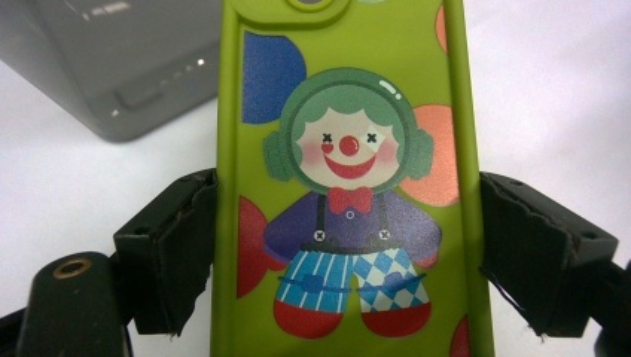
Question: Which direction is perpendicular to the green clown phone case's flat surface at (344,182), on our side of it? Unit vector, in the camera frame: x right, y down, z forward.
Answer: (0.00, -0.16, -0.99)

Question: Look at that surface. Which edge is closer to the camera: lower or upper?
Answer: the lower edge

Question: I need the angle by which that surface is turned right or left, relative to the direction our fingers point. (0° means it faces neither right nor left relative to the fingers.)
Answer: 0 degrees

